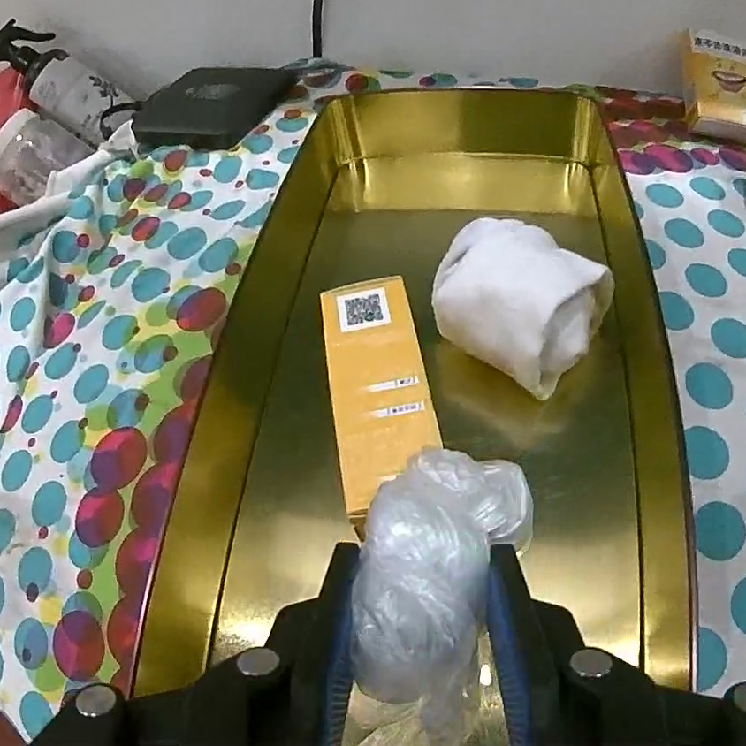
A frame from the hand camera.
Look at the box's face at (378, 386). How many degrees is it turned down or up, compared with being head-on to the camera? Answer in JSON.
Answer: {"direction": "up", "degrees": 33}
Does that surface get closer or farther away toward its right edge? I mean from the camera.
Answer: Closer.
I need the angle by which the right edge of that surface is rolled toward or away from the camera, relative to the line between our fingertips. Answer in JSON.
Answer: {"direction": "toward", "degrees": 6}
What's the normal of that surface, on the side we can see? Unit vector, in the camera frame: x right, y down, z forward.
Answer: x=-0.17, y=-0.56, z=-0.81
